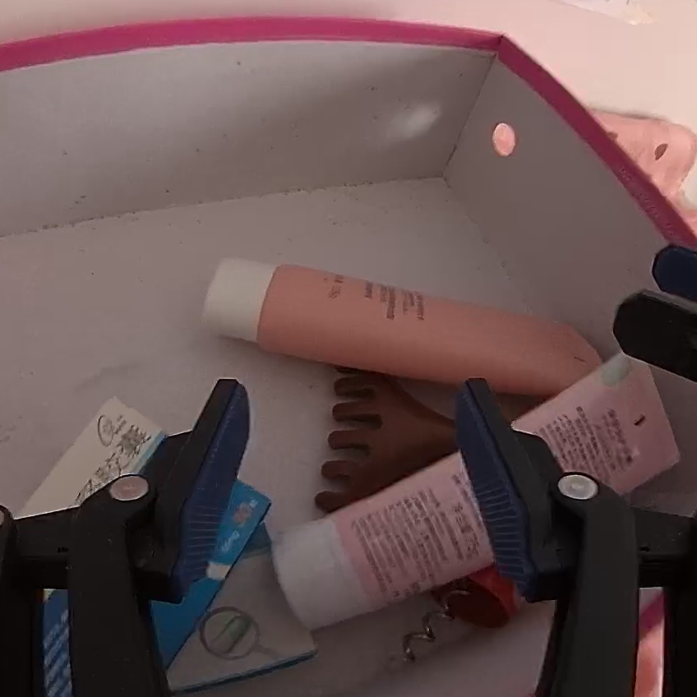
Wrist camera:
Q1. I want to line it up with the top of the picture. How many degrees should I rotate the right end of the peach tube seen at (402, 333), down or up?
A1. turn it up by 11°

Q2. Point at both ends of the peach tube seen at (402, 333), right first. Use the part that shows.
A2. (598, 369) and (207, 291)

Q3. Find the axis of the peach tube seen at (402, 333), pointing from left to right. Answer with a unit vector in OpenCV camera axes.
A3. (0.98, 0.20, 0.03)

